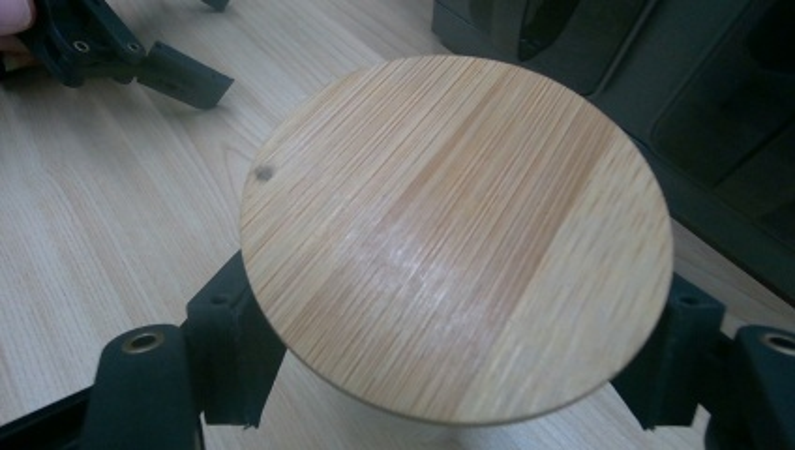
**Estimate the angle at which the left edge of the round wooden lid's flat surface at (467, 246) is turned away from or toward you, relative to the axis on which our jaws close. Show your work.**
Normal (right, down, forward): x=0.00, y=-0.51, z=-0.86
Line between the fingertips: x=1.00, y=0.01, z=0.01
Result: 1 degree away

